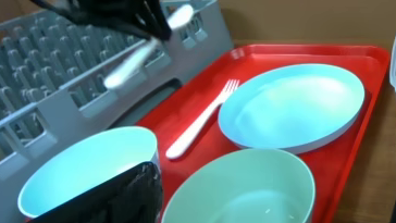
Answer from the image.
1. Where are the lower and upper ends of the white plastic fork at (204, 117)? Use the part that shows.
(169, 159) and (237, 79)
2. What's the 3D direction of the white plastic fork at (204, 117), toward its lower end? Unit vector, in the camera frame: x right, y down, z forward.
(-0.49, 0.58, -0.65)
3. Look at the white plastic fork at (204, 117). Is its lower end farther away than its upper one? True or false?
false
